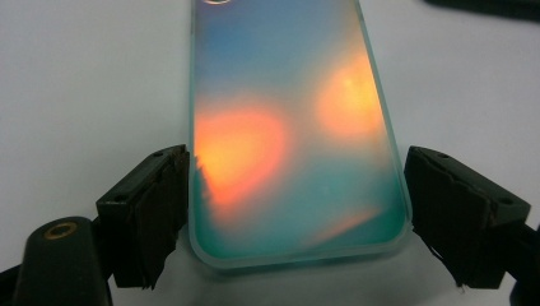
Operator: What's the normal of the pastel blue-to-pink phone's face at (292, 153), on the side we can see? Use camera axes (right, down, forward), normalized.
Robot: [-0.03, -0.32, -0.95]
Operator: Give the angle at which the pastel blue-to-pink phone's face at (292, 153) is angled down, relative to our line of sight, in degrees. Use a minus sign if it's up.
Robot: -18
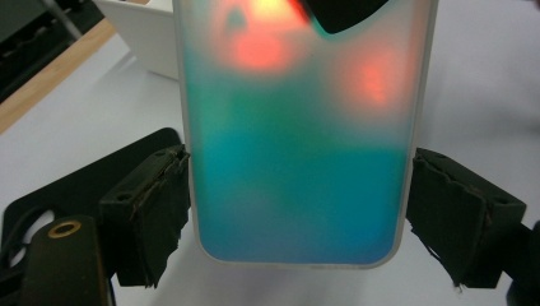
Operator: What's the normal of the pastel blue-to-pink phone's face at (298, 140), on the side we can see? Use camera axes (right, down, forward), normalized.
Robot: [-0.07, 0.23, -0.97]
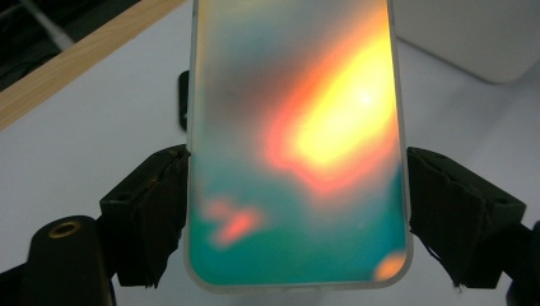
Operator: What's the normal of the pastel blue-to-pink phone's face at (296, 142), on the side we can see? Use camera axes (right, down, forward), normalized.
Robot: [0.03, -0.13, -0.99]
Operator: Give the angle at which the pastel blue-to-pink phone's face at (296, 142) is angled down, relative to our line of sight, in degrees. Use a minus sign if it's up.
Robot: -10
